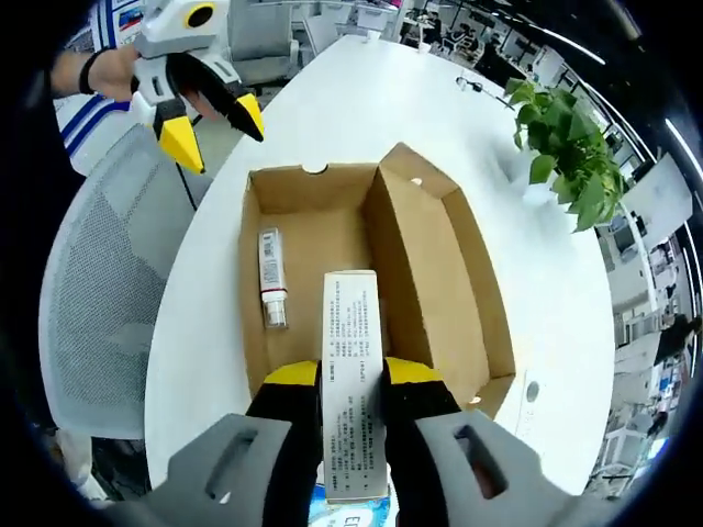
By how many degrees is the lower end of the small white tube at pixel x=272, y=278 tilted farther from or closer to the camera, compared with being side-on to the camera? closer by 17 degrees
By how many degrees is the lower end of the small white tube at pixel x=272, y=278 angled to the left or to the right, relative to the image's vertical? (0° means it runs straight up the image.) right by 5 degrees
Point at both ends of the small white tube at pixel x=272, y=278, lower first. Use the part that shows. x=277, y=328 and x=269, y=228
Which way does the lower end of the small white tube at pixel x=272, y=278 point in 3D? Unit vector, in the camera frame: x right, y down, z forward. (0.18, 0.94, -0.29)
